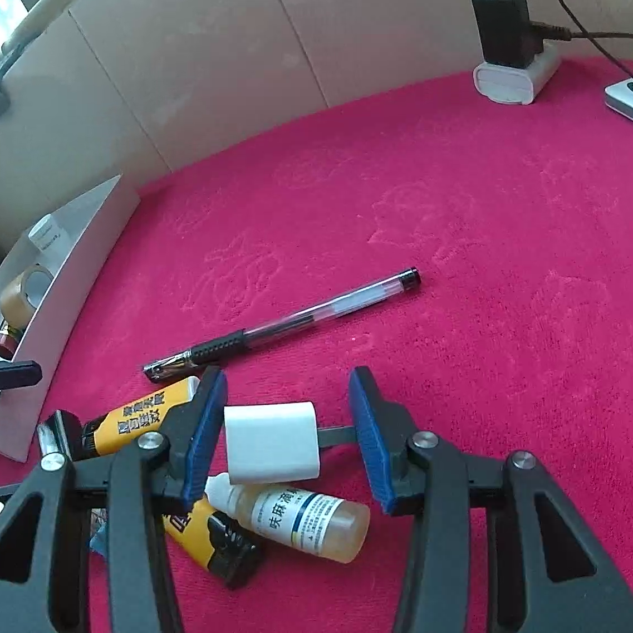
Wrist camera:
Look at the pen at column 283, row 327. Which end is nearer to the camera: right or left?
the right end
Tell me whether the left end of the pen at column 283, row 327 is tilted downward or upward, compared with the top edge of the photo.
down
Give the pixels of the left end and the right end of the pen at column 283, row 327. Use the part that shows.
column 145, row 375 and column 419, row 275
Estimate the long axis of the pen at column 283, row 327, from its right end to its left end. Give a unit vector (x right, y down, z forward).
[-0.93, 0.35, 0.13]
